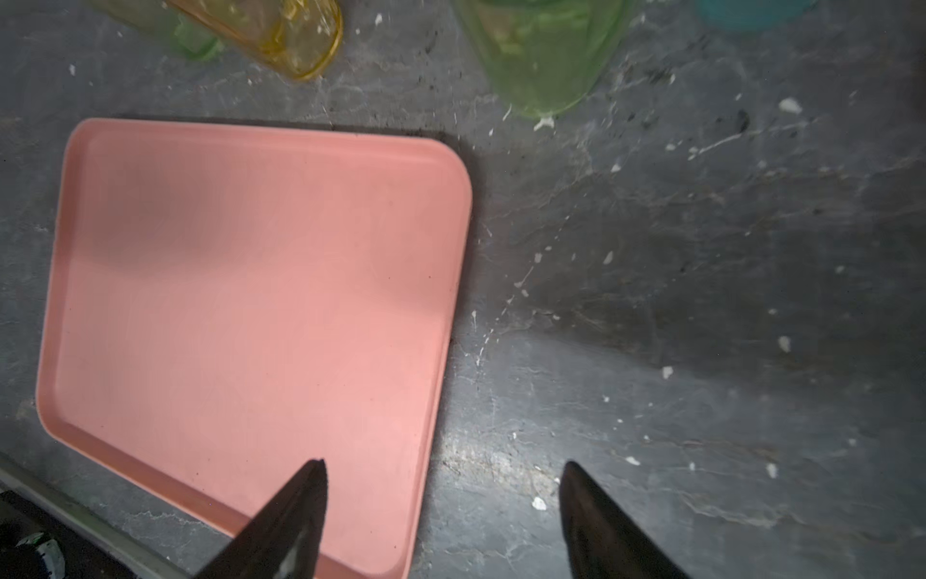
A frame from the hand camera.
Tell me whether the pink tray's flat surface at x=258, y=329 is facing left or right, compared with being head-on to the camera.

left

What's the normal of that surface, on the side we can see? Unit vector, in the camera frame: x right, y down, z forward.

[-0.24, -0.01, -0.97]

